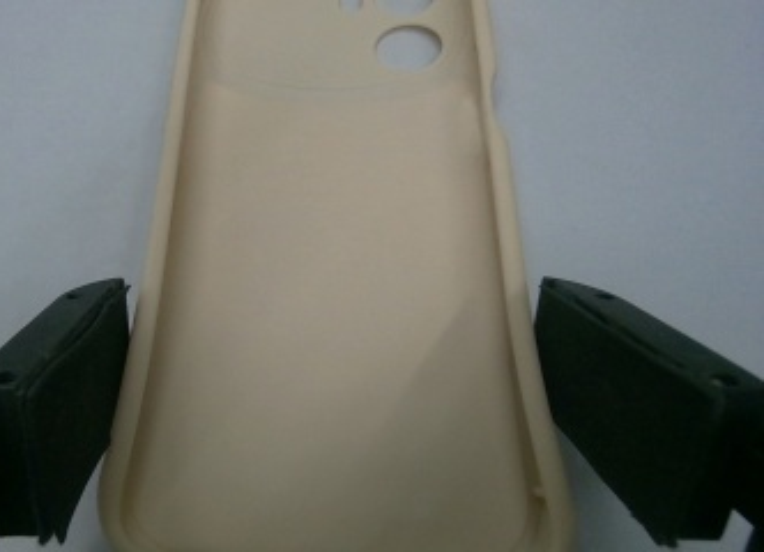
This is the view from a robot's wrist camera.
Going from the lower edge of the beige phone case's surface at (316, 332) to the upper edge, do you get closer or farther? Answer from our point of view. Farther.
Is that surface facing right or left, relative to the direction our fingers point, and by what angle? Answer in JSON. {"direction": "left", "degrees": 5}
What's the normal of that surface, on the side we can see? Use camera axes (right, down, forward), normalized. (0.12, -0.41, -0.90)
